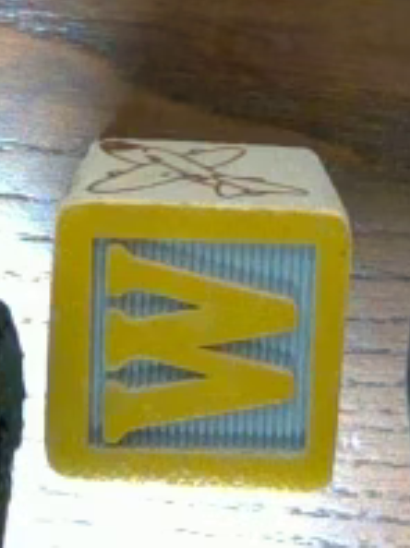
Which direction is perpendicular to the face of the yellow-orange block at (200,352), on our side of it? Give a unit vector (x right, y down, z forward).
(0.08, 0.21, -0.98)
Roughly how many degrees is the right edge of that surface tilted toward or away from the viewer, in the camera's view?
Away from the viewer by 4 deg
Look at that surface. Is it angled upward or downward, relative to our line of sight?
Downward
